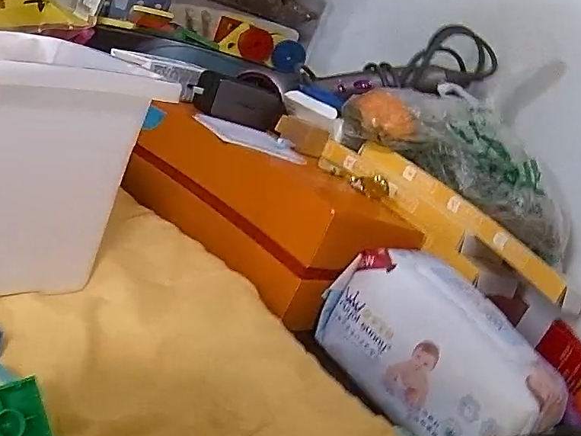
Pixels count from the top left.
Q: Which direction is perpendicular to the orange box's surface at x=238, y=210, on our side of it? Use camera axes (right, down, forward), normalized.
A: [-0.63, -0.09, -0.77]
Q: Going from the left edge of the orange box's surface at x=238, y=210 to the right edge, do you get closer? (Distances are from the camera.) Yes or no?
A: yes
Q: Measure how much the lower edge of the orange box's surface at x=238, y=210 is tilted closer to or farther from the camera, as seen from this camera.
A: 7 degrees closer
